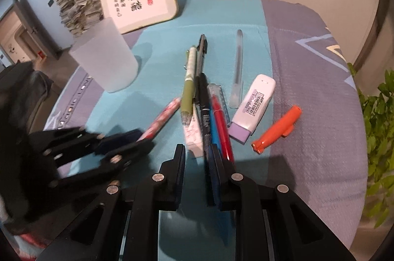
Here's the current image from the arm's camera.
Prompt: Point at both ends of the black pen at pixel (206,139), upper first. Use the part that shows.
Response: (202,72) and (208,206)

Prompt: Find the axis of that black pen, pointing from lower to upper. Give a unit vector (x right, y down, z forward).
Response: x=-0.04, y=-0.99, z=0.17

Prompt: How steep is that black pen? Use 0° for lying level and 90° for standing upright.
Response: 12 degrees.

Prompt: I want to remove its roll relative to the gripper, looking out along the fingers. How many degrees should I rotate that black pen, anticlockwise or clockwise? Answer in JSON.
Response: {"turn": "clockwise", "degrees": 3}

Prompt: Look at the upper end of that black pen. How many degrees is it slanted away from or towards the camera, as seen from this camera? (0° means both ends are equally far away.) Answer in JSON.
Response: {"direction": "away", "degrees": 7}

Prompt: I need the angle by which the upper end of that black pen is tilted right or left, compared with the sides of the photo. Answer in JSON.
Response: {"direction": "left", "degrees": 3}

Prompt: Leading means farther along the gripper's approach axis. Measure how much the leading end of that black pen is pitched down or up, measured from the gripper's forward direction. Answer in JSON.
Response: {"direction": "up", "degrees": 57}

